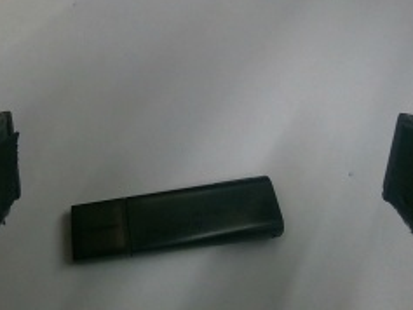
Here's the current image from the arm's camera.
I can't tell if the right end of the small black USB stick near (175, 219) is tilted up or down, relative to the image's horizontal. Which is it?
Up
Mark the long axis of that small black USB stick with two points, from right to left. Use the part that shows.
(279, 204) and (70, 234)
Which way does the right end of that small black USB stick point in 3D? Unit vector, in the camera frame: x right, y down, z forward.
(0.97, -0.13, 0.20)
